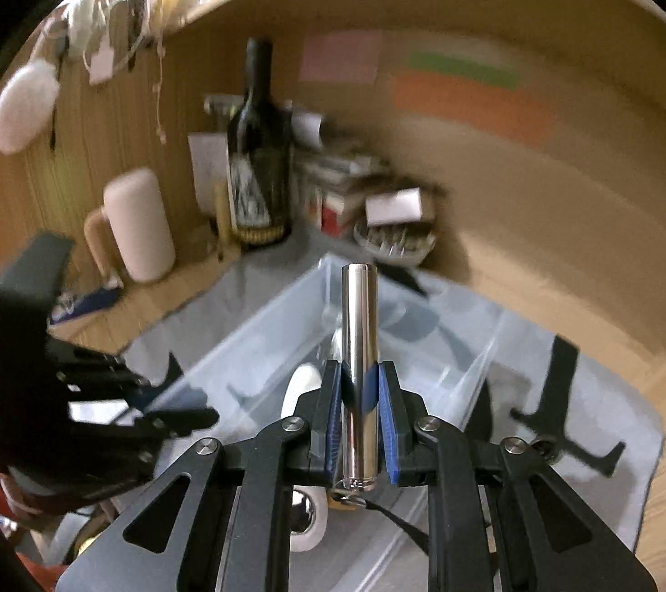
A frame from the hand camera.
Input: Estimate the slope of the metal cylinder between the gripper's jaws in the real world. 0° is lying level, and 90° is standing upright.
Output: 40°
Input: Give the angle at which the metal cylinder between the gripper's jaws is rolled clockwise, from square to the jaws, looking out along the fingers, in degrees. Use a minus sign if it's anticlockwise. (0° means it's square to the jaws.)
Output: 1
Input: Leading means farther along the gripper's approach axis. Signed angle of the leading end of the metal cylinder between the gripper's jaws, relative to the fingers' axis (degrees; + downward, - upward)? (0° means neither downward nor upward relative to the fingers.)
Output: -69
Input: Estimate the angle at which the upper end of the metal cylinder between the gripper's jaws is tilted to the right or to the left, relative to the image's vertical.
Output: right by 2°
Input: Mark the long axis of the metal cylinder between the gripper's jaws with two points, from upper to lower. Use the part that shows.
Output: <362, 263> and <356, 490>
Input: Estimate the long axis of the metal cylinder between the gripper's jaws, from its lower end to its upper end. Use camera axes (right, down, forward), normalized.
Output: [0.04, -0.99, 0.12]
